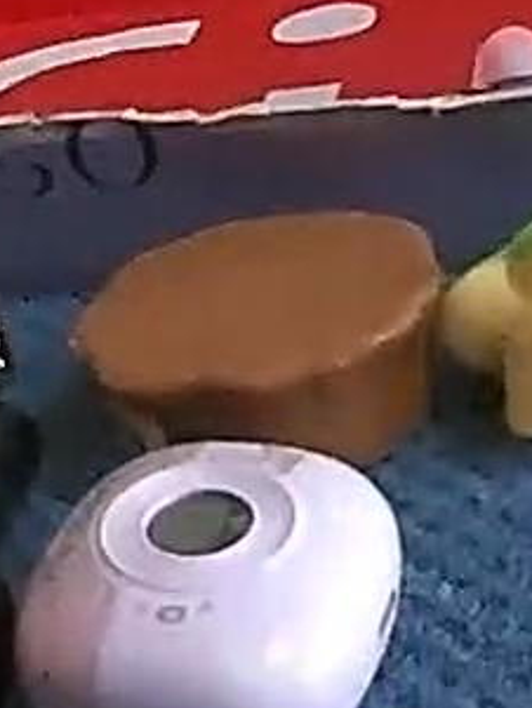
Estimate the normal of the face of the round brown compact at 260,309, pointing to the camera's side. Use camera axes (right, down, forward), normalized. [-0.19, -0.86, -0.48]
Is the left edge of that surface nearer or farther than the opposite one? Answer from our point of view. Farther
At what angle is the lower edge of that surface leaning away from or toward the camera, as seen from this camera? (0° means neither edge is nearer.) Toward the camera by 63 degrees
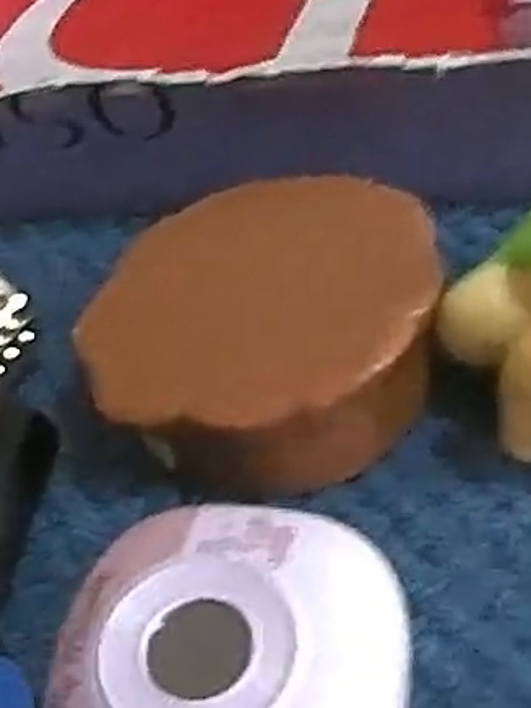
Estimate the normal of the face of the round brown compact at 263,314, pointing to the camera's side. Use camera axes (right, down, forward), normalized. [-0.27, -0.69, -0.67]
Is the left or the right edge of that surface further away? The left edge
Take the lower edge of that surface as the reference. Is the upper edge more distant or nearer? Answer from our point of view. More distant
